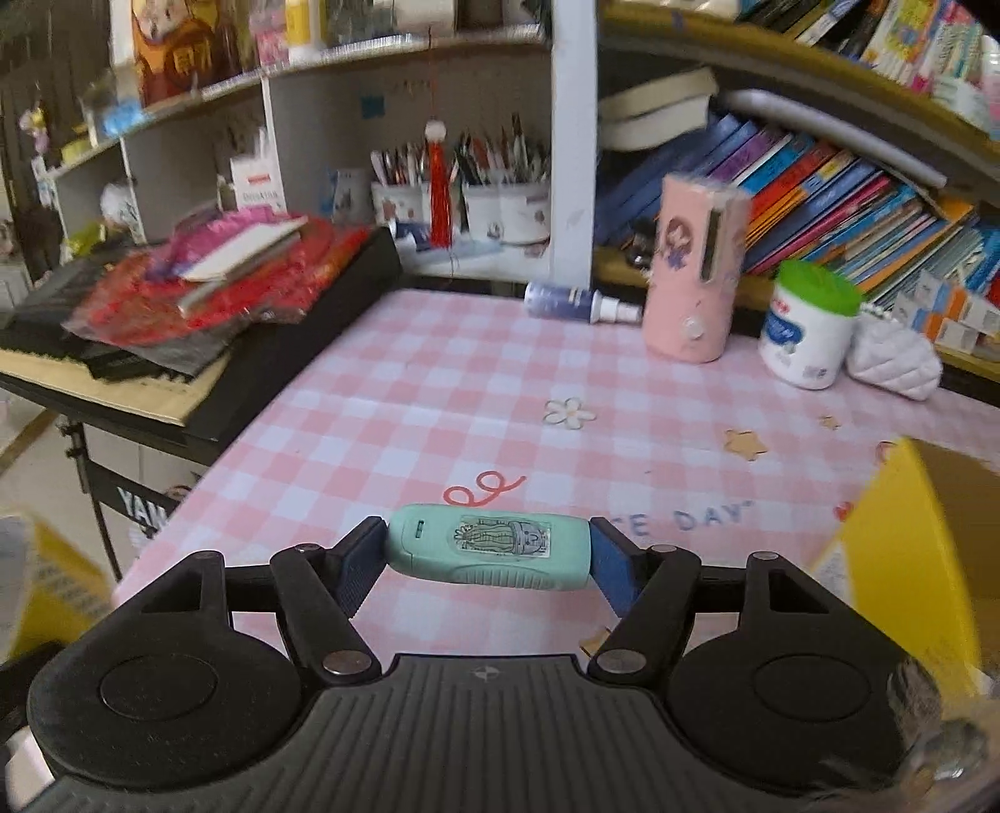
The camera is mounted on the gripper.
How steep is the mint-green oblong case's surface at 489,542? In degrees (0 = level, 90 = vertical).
9°
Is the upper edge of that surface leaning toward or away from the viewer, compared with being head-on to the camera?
away
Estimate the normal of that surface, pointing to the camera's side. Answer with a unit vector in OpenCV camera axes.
(0.05, -0.69, -0.72)
